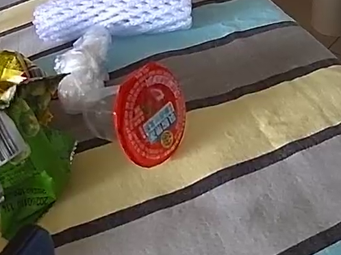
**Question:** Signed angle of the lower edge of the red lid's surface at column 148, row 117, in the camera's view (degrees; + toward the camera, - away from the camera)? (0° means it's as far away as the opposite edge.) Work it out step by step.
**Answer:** Normal (right, down, forward): [0.76, 0.07, -0.65]
Result: -5

